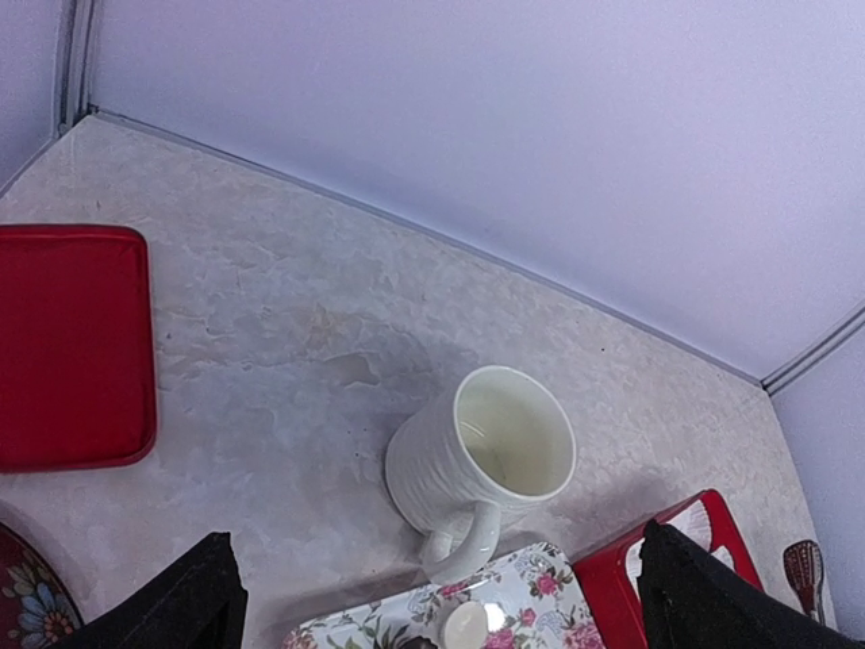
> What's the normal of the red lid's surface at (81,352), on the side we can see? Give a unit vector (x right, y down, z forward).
(0.46, -0.58, -0.67)
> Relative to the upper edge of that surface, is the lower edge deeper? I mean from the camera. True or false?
False.
